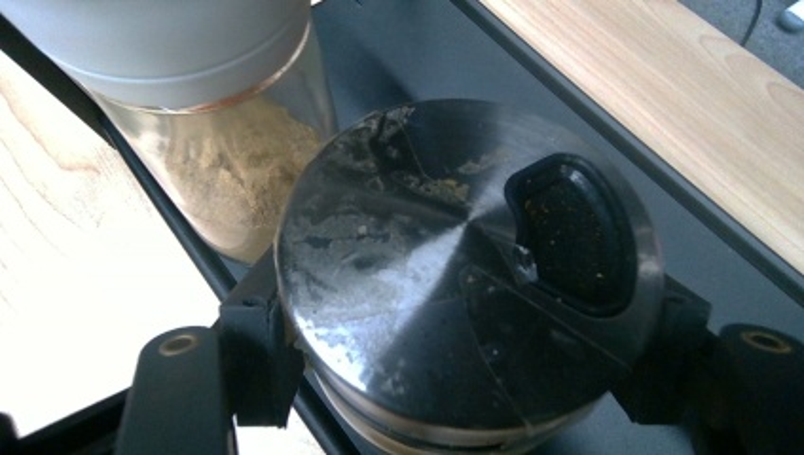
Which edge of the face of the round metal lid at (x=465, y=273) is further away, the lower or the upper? upper
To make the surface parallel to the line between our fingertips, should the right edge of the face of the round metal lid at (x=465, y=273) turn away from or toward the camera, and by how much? turn it 1° away from the camera
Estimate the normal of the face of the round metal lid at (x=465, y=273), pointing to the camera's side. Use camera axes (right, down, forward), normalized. x=0.00, y=-0.48, z=-0.88
